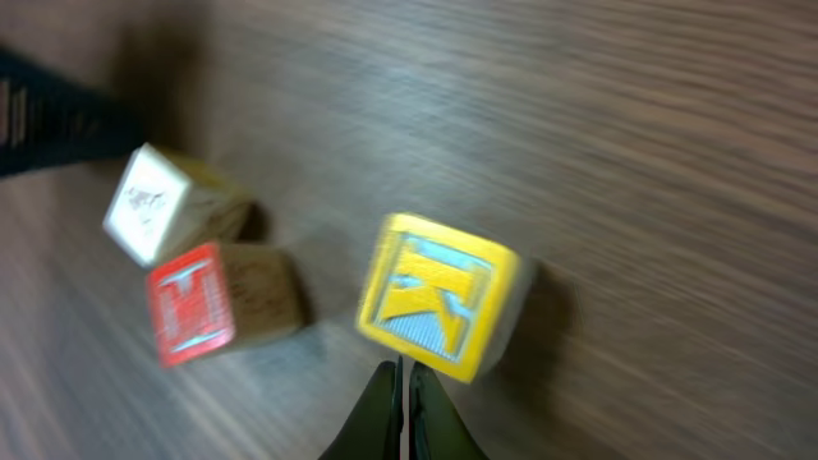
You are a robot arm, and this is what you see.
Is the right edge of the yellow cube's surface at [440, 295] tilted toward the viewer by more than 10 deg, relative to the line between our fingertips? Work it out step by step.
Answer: Normal (right, down, forward): [-0.41, -0.10, -0.91]
Line between the fingertips: [1.00, 0.01, 0.00]
Result: yes
